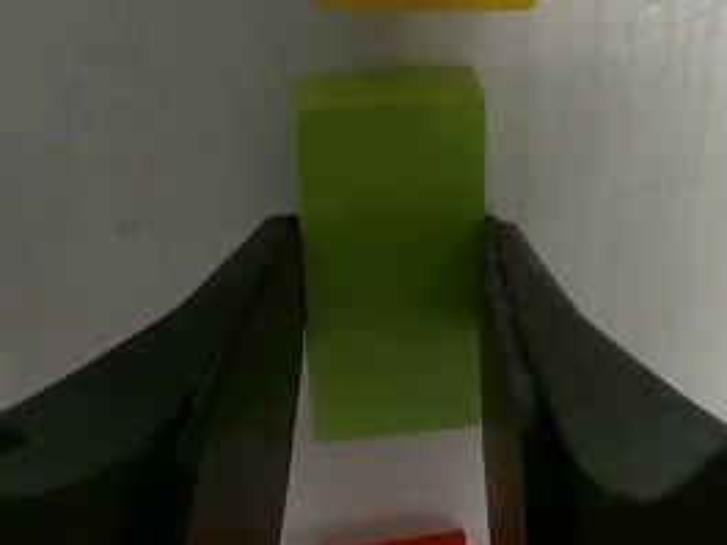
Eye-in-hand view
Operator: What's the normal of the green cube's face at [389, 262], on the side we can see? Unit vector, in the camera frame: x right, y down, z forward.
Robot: (0.07, 0.42, -0.90)
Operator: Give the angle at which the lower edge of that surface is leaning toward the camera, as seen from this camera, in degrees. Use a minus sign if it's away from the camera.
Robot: -24
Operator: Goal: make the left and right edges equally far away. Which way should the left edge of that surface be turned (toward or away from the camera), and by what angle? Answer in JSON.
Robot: {"turn": "away", "degrees": 6}
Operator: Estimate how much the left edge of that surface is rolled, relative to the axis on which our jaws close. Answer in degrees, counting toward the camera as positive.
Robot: 8
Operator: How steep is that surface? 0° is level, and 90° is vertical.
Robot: 6°
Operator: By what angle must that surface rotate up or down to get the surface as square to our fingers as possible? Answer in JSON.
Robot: {"turn": "down", "degrees": 34}
